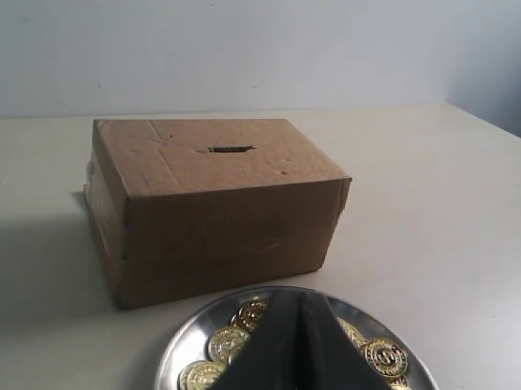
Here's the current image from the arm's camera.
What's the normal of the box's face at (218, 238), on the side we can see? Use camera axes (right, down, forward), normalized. x=0.43, y=0.51, z=-0.74
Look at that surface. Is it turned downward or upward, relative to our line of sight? down
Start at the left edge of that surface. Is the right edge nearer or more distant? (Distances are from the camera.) more distant
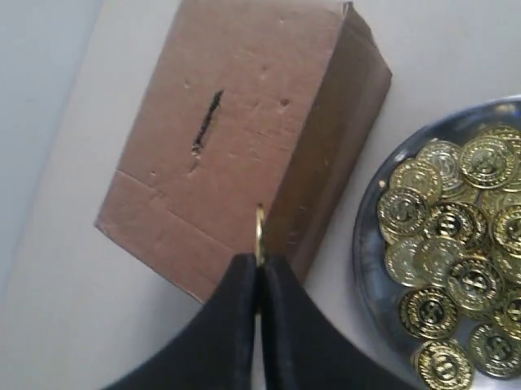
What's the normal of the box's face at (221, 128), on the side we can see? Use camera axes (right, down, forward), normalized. x=-0.52, y=-0.13, z=-0.84
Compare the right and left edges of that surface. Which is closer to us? right
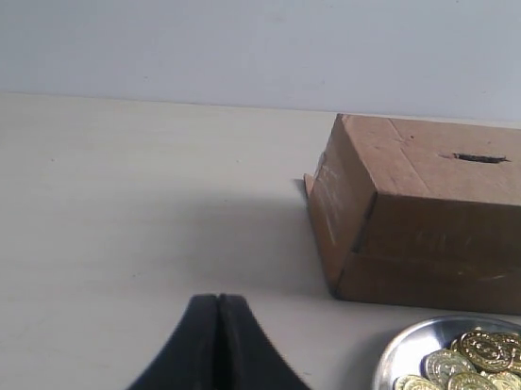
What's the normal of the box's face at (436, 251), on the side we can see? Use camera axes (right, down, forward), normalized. x=0.08, y=0.56, z=-0.82
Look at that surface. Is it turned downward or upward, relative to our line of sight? down
